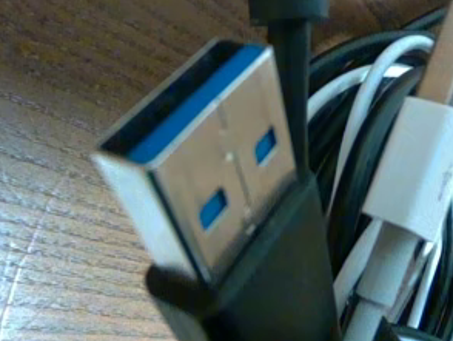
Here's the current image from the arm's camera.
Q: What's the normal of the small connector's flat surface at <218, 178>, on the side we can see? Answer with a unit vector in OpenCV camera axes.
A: [0.70, 0.22, -0.68]
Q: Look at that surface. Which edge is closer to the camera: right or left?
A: the left edge
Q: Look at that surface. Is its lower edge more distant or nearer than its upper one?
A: more distant
